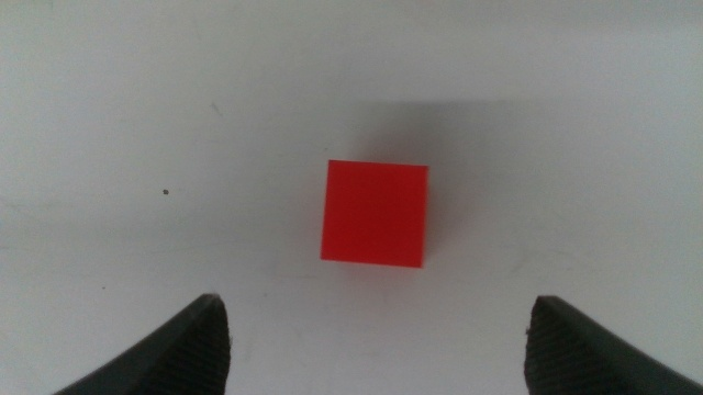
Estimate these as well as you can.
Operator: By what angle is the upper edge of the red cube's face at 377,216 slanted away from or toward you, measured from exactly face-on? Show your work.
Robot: Normal (right, down, forward): [-0.10, -0.09, -0.99]
Result: away by 3 degrees
